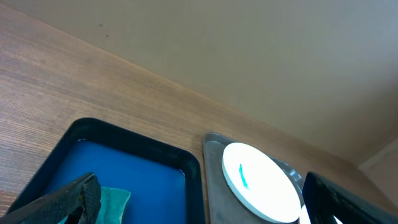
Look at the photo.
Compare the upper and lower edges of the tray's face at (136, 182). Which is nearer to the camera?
the lower edge
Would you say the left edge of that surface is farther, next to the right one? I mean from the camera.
no
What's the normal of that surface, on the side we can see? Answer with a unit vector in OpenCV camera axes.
x=0.49, y=-0.74, z=-0.46
